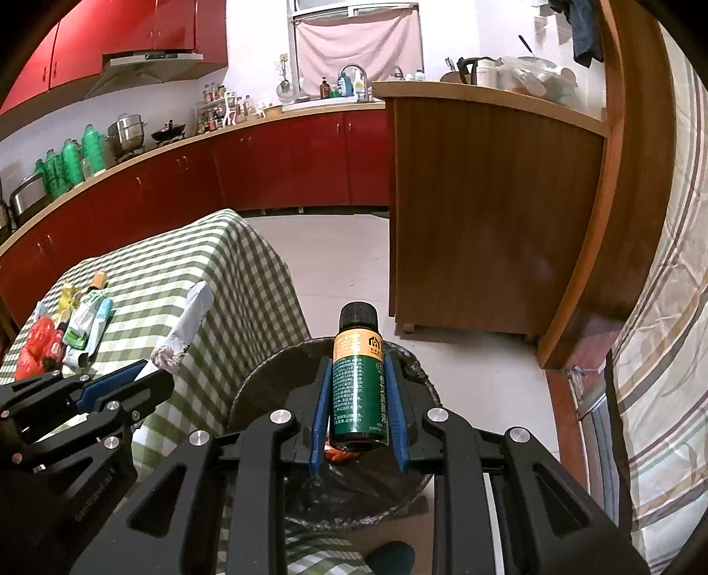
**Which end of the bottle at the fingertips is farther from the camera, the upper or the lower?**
upper

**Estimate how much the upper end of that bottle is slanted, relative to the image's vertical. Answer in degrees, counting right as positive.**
1

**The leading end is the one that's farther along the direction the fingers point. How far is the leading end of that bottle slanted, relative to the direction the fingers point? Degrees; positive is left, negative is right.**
-1

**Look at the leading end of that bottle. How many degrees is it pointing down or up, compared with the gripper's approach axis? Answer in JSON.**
{"direction": "up", "degrees": 29}

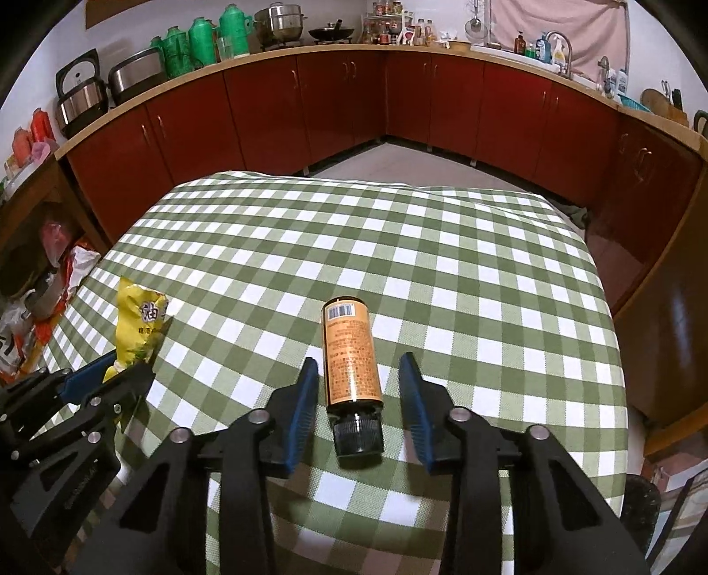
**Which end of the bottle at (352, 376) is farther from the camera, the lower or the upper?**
upper

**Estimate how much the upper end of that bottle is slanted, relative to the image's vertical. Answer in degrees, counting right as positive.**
-5

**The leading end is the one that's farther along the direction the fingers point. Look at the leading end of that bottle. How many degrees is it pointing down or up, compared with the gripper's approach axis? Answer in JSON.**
{"direction": "up", "degrees": 39}

